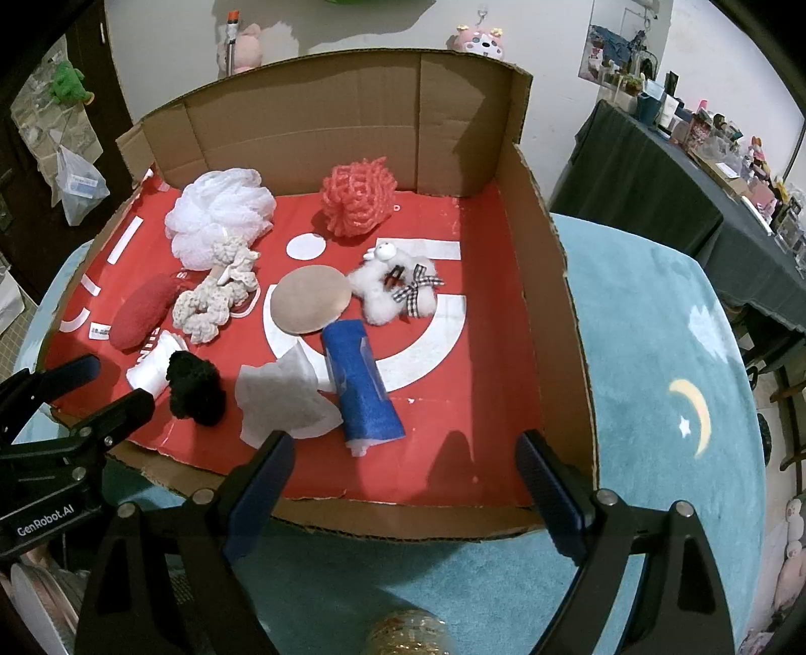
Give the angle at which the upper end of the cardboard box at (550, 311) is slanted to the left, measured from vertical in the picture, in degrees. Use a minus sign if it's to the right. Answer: 12
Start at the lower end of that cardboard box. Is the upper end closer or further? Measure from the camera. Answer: Further.
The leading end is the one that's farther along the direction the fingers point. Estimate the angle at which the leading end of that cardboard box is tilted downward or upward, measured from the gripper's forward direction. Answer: Upward by 47°.
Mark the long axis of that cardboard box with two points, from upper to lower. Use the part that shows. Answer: (499, 146) and (570, 483)
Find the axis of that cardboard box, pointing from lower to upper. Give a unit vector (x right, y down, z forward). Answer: x=0.08, y=-0.85, z=0.53
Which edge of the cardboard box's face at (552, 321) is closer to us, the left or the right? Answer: The right edge.
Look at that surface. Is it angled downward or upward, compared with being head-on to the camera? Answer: Upward.
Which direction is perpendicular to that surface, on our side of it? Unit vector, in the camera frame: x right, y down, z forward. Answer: x=-1.00, y=-0.08, z=0.02
